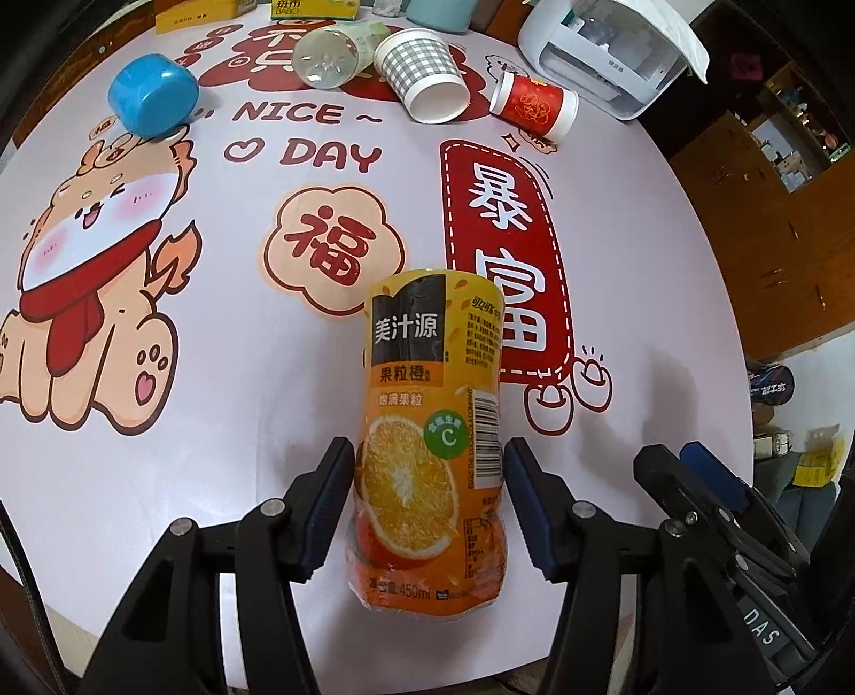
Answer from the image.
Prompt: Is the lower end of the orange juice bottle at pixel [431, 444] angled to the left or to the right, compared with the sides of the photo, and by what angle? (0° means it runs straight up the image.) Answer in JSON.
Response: {"direction": "left", "degrees": 1}

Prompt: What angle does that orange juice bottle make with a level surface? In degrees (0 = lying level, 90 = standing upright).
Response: 2°

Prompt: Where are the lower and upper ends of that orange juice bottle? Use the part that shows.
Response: [429, 615] and [432, 270]

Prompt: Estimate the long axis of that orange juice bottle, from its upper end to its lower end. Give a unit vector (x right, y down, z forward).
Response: x=-0.01, y=0.94, z=-0.34

